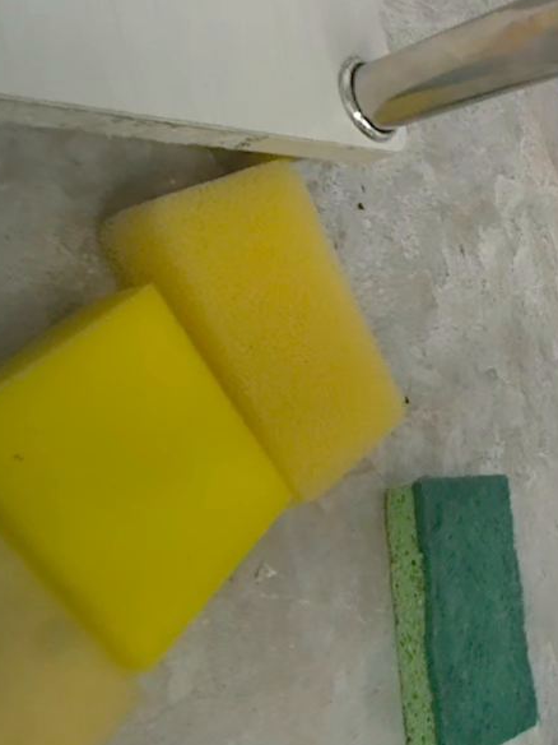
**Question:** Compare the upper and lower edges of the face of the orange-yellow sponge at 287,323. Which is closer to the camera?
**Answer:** Lower

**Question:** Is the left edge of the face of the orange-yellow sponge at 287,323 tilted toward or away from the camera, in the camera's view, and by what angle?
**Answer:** 45 degrees toward

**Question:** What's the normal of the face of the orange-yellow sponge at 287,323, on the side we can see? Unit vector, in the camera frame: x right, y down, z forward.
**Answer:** (0.68, -0.19, -0.71)

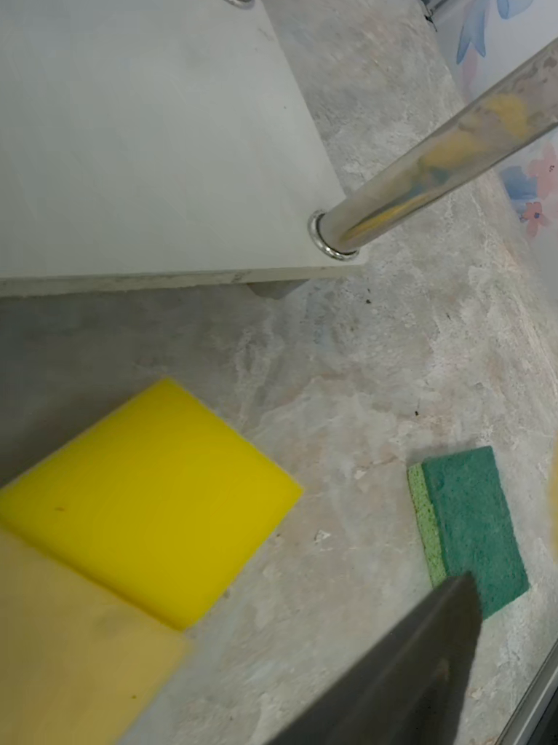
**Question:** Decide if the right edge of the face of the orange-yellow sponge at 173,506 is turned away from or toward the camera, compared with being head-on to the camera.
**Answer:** Away

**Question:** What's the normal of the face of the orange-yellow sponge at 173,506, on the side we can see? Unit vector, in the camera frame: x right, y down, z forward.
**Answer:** (0.46, -0.34, -0.82)

